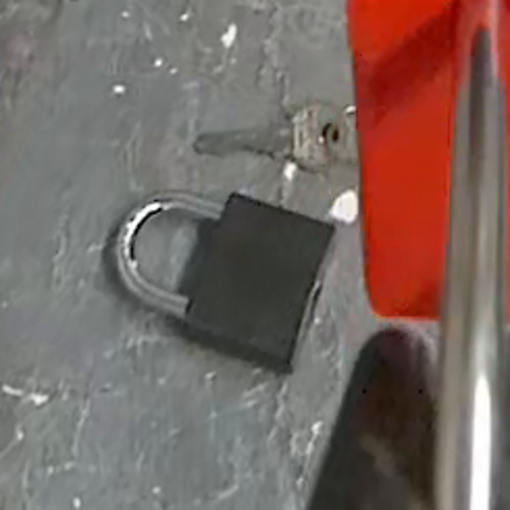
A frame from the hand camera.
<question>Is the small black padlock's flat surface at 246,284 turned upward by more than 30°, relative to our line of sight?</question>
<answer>no</answer>
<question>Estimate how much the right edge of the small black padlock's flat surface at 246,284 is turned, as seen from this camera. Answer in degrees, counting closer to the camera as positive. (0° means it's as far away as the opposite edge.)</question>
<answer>6</answer>
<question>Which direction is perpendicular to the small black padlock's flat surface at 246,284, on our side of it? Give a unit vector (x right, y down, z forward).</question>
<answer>[-0.09, -0.36, -0.93]</answer>
